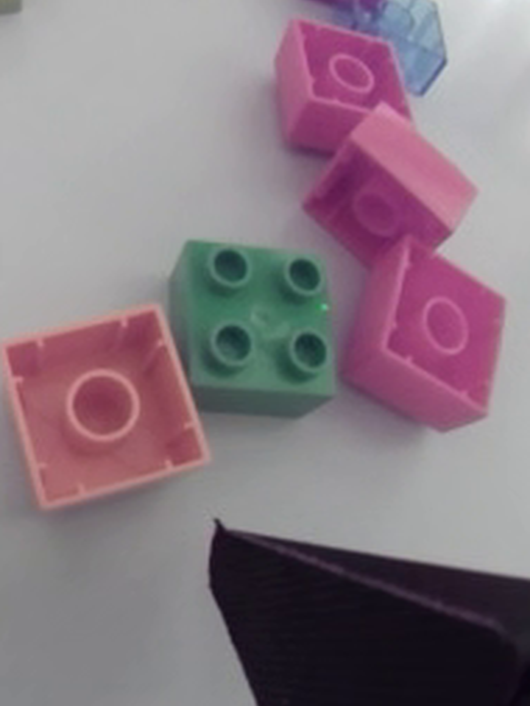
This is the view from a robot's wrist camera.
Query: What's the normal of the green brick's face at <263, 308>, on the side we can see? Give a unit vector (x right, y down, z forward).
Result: x=0.29, y=-0.29, z=-0.91
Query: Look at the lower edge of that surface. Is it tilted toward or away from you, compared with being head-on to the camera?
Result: toward
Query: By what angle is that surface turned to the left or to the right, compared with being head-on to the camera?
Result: 18 degrees right
